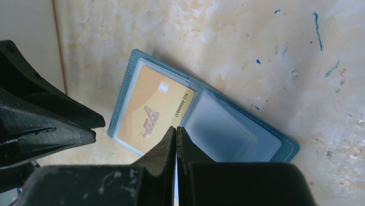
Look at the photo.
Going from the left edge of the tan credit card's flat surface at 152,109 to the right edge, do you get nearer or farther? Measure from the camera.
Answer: nearer
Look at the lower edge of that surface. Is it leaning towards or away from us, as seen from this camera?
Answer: away
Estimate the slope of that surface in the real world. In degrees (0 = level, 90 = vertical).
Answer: 16 deg
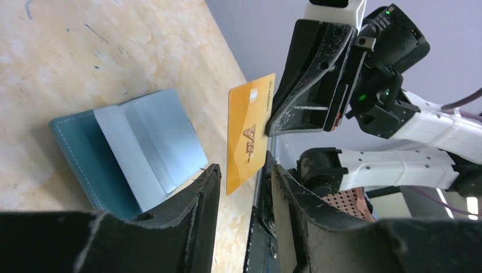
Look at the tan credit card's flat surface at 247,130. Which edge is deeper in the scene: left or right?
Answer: right
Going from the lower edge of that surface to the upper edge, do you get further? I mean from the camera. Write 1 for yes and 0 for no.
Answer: 0
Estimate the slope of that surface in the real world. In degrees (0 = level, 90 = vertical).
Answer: 40 deg
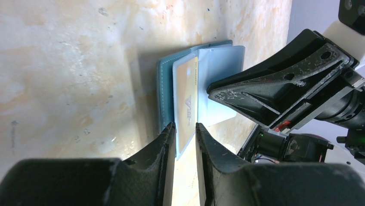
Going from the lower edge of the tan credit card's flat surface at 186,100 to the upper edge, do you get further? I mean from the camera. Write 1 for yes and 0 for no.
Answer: 0
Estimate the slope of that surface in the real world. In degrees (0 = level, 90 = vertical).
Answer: 15 deg
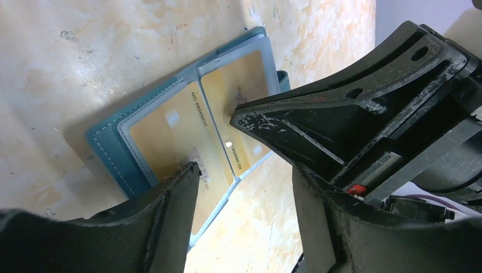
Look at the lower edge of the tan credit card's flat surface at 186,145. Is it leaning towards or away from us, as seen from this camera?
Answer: away
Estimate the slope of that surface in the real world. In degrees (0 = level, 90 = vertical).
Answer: 4 deg
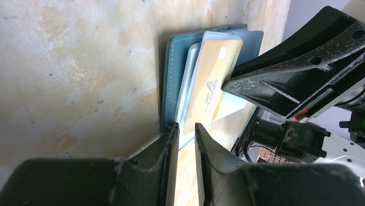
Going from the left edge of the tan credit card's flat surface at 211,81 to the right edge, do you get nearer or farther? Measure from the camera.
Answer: farther
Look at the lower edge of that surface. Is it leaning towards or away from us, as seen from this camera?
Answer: away
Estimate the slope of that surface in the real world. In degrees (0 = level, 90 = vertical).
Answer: 11 deg
